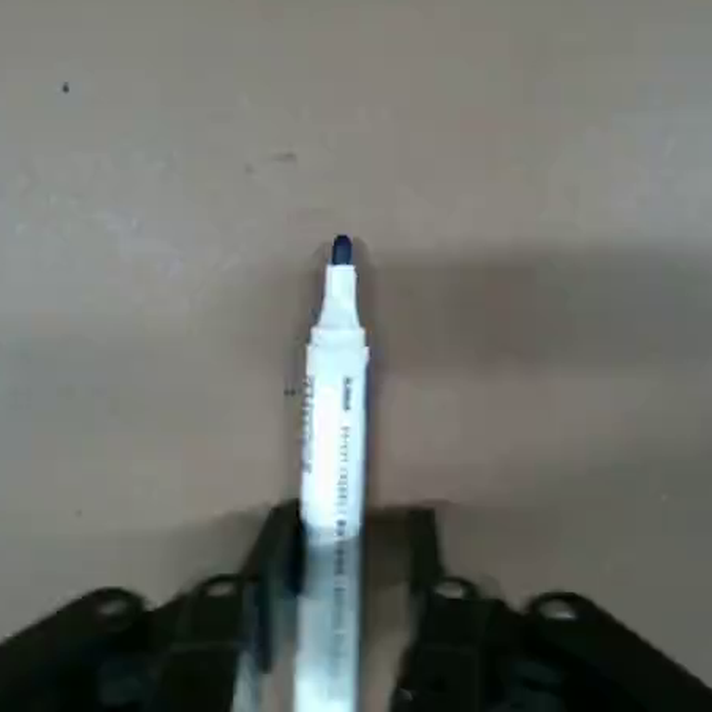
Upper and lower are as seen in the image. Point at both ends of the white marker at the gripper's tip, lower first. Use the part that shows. <327, 711> and <341, 236>
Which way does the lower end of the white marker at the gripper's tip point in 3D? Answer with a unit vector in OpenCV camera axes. (-0.03, 1.00, 0.08)
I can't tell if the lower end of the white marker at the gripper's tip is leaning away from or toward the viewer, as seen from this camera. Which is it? away
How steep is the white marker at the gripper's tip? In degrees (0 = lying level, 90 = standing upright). 2°
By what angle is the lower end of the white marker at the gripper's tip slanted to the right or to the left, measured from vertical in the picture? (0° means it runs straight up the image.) left by 2°
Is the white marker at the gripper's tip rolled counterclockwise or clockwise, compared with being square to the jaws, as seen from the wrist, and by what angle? CW by 2°
